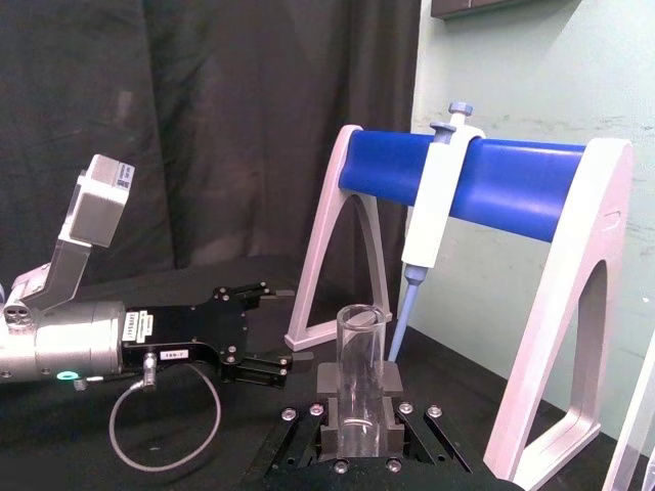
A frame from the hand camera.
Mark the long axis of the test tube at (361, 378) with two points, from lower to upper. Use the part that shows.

(359, 458) and (362, 305)

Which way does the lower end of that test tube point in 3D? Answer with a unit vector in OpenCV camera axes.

(0.00, 0.98, 0.20)

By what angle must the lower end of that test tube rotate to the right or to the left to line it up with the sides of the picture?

Turn it 1° right.

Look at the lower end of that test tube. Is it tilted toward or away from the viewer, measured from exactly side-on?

Away.

